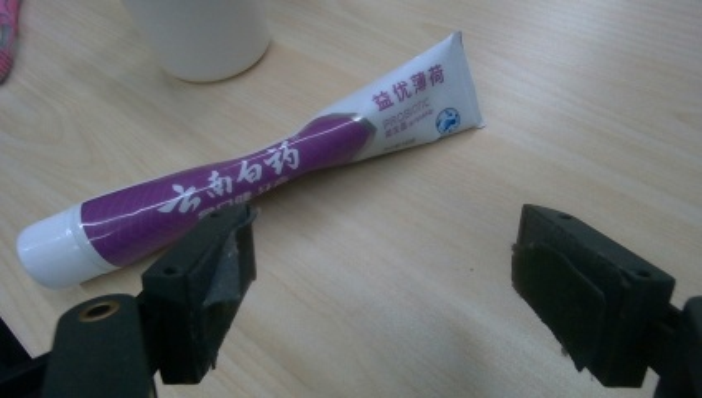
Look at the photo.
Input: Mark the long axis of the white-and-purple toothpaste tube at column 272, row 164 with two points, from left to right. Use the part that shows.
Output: column 24, row 267 and column 475, row 80
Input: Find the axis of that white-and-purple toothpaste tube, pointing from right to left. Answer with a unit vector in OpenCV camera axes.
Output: x=-0.89, y=0.41, z=-0.21
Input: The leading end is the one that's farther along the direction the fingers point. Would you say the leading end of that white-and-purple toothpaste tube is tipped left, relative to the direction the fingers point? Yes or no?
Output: no
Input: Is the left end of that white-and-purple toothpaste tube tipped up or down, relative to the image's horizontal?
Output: down
